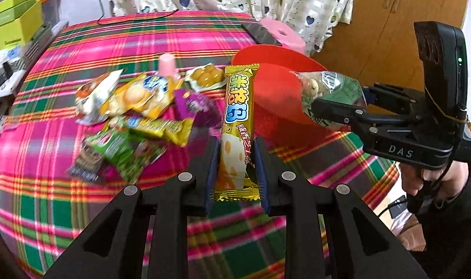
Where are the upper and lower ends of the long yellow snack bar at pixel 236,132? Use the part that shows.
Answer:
241,63 and 232,201
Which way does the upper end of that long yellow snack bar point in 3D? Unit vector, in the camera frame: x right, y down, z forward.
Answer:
[0.06, -0.92, 0.39]
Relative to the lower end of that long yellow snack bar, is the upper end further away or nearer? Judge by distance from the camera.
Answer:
further away
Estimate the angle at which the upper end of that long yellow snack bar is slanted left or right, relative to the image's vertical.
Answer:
right by 4 degrees
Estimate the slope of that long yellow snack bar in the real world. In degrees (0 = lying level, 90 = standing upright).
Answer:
12 degrees
